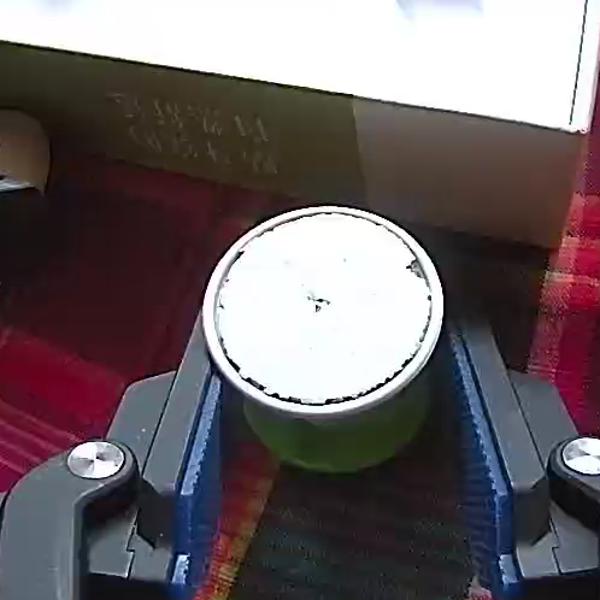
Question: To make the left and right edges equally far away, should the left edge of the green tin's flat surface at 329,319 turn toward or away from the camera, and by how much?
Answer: Turn it toward the camera by 6 deg

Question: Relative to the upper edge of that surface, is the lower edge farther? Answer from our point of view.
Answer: No

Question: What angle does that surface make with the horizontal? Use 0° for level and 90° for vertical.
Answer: 3 deg

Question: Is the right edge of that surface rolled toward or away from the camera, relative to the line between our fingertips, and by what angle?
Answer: Toward the camera by 5 deg

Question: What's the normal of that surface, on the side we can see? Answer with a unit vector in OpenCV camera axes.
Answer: x=-0.12, y=-0.47, z=-0.87

